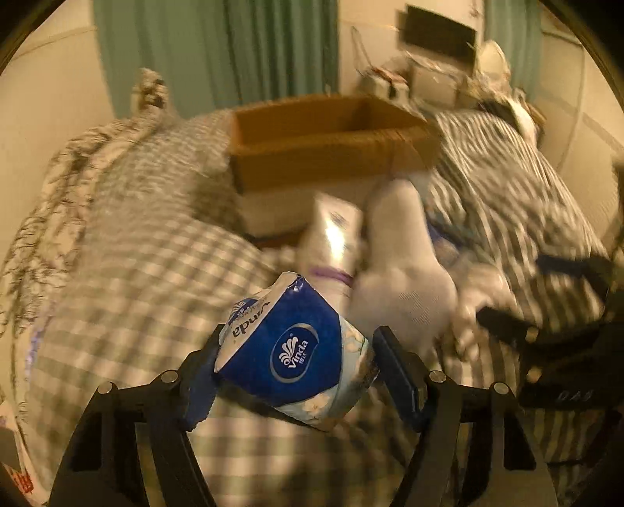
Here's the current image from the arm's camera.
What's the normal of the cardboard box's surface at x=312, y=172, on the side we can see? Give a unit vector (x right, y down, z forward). x=0.25, y=0.68, z=-0.68
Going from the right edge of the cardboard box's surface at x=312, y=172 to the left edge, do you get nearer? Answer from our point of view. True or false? true
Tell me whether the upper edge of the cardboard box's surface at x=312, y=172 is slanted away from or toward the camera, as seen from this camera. toward the camera
